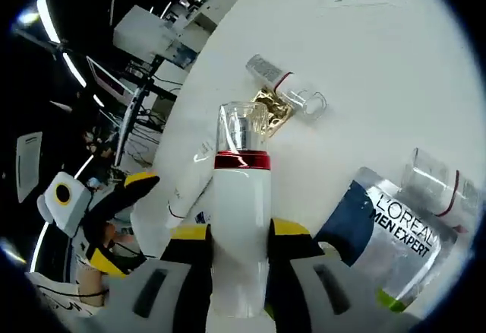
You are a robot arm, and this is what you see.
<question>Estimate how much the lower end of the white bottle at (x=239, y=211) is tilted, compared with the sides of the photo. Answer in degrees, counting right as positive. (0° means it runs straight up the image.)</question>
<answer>0</answer>
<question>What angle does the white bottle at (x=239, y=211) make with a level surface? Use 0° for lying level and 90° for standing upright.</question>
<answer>9°</answer>
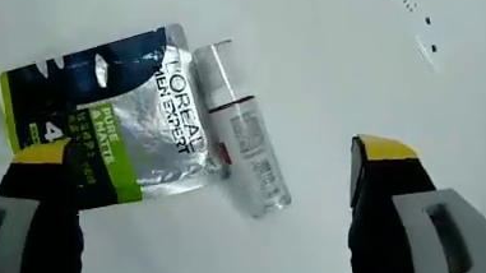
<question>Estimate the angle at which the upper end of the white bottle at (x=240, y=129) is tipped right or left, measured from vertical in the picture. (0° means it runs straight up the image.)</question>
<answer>21° left</answer>
